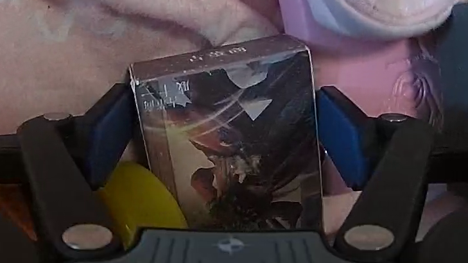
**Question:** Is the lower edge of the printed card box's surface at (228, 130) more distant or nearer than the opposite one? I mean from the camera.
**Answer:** more distant

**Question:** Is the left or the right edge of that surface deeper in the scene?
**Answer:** the right edge

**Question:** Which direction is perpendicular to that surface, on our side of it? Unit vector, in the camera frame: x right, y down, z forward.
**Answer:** (0.26, 0.36, -0.90)

